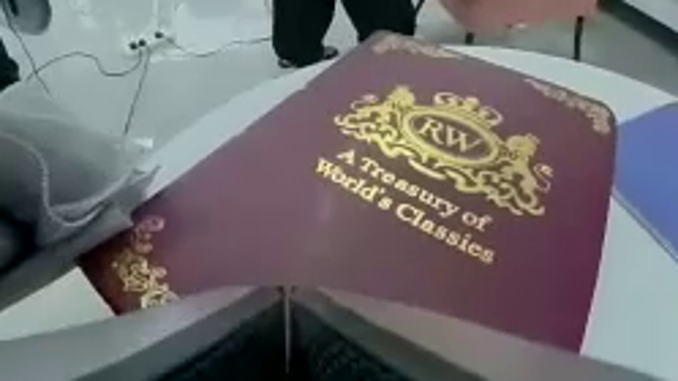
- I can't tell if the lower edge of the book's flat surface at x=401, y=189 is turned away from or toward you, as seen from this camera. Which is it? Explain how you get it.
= Normal (right, down, forward): [0.05, -0.65, -0.75]
Result: toward me
